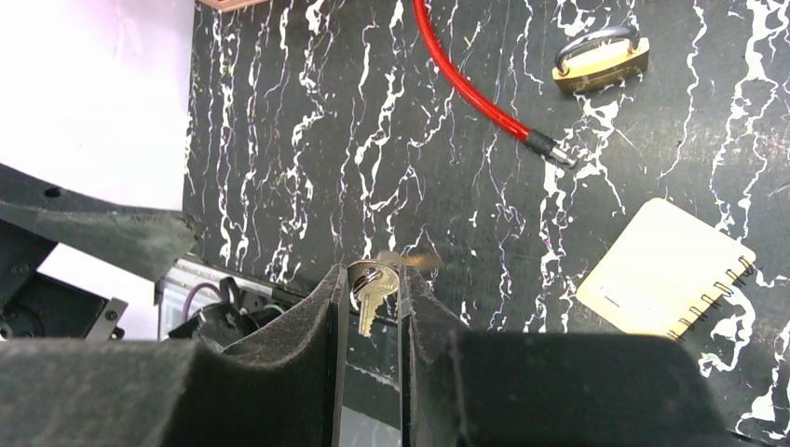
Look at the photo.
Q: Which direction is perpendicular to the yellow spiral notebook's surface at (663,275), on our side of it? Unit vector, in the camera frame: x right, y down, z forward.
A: x=-0.56, y=-0.01, z=-0.83
